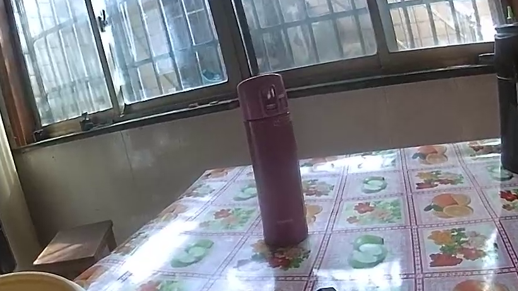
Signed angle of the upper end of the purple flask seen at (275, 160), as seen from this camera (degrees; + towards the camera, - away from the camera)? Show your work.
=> Ends: upper (256, 76); lower (289, 246)
Axis, lower to upper (right, down, forward): (-0.20, -0.95, -0.24)
Result: 17
